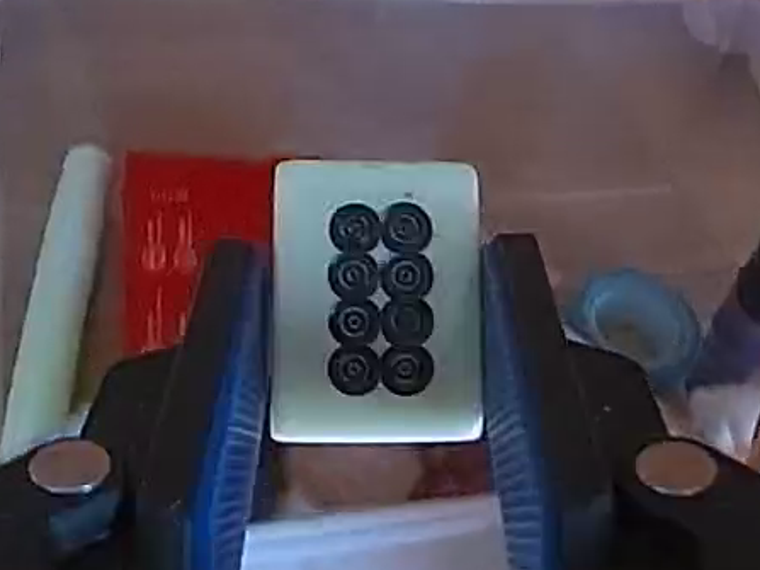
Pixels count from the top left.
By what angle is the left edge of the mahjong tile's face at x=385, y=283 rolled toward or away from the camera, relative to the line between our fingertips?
toward the camera by 6°

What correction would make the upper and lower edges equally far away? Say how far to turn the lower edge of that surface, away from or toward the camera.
turn it toward the camera by 1°

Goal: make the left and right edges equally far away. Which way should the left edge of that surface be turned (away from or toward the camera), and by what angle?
turn it away from the camera by 7°

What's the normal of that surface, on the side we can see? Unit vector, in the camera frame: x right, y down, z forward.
[0.12, 0.01, -0.99]

